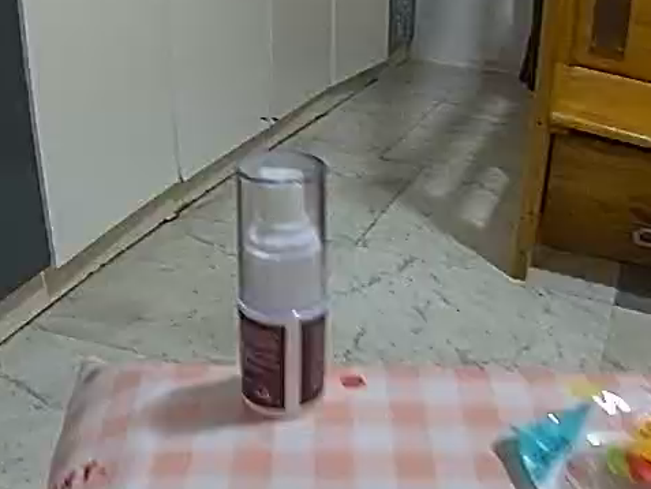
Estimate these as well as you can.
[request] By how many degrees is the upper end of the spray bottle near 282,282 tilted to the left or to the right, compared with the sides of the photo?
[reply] To the left by 2 deg.
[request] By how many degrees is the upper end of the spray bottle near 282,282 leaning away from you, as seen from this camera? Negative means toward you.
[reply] -19
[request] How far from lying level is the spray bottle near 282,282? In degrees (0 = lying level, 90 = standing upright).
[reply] 81 deg.
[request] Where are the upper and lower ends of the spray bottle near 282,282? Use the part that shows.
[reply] 278,151 and 285,414
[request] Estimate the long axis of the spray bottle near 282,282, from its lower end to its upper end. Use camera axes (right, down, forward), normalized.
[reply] [-0.01, -0.96, -0.28]
